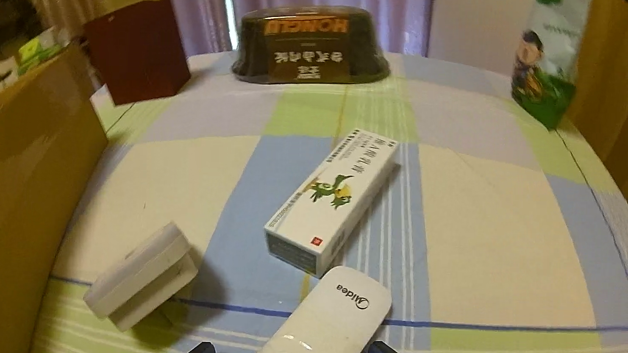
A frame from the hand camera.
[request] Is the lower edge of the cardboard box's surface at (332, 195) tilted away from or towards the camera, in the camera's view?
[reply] towards
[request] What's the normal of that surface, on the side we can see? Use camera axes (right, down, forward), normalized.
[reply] (-0.01, -0.76, -0.65)
